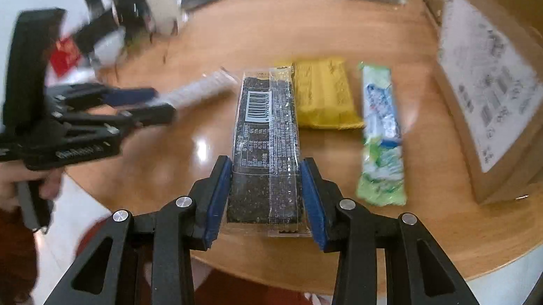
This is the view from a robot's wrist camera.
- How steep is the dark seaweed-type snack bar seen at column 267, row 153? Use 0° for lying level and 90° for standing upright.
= 4°
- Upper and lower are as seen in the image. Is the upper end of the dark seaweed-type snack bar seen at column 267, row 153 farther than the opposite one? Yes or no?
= Yes
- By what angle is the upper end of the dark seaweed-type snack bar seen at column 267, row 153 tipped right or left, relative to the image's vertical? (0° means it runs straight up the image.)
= 1° left
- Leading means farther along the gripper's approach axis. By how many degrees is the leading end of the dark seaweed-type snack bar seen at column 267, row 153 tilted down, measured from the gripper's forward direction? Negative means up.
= -32
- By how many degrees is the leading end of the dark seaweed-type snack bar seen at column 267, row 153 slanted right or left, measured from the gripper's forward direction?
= 0°
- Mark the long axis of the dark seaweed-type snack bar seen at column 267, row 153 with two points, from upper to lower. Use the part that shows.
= column 265, row 67 and column 268, row 238
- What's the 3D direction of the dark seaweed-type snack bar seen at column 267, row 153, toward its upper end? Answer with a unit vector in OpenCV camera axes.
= (-0.03, -0.85, 0.52)
